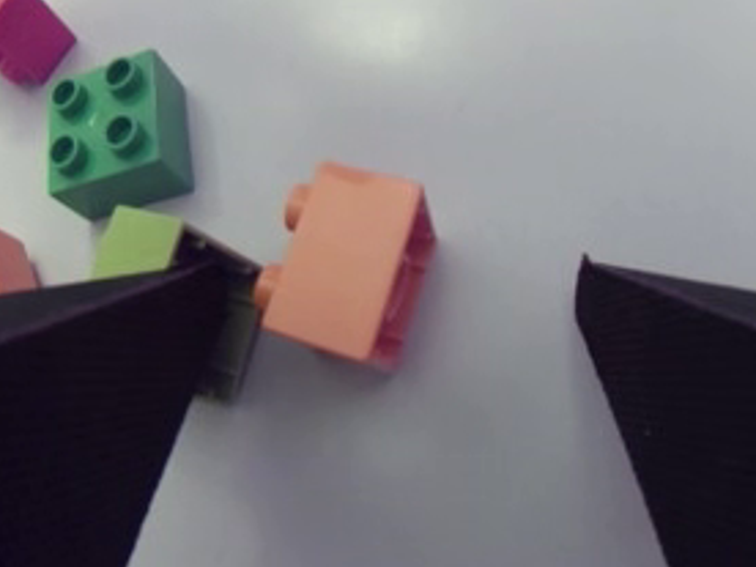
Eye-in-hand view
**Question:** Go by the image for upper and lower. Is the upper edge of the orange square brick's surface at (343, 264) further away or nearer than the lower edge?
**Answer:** Further away.

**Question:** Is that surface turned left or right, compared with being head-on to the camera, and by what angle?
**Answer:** 12° left.

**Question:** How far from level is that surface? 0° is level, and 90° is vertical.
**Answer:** 1°.

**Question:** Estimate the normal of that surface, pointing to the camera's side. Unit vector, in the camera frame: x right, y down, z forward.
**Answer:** [-0.15, -0.21, -0.97]

